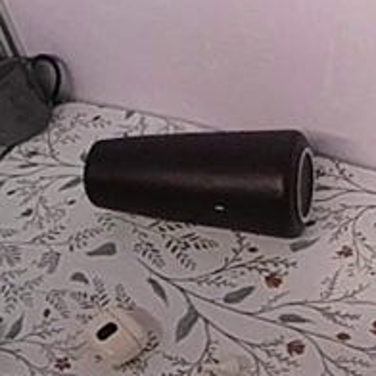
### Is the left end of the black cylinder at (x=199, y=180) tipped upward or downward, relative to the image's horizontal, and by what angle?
up by 5°

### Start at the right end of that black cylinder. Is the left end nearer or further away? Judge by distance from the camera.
further away

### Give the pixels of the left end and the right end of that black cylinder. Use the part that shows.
(x=85, y=171) and (x=313, y=191)

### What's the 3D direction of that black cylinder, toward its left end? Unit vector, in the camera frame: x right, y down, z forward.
[-0.90, -0.07, 0.44]

